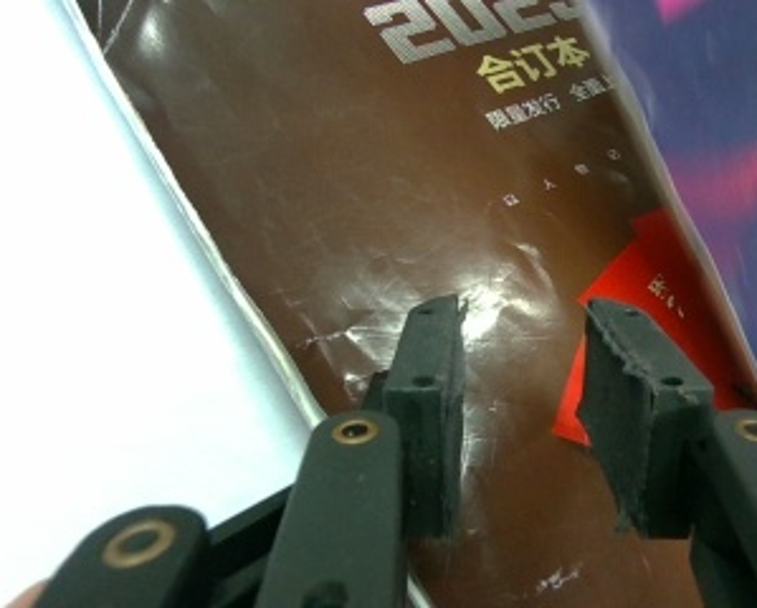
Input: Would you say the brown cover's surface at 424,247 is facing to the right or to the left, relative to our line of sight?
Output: Right
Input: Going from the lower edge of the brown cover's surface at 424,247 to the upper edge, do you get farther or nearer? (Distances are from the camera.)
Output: Farther
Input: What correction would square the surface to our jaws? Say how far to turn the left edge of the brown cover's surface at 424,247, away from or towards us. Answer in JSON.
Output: {"turn": "away", "degrees": 16}
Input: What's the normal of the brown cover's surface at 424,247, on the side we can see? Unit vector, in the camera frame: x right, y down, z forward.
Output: (0.11, -0.43, -0.89)
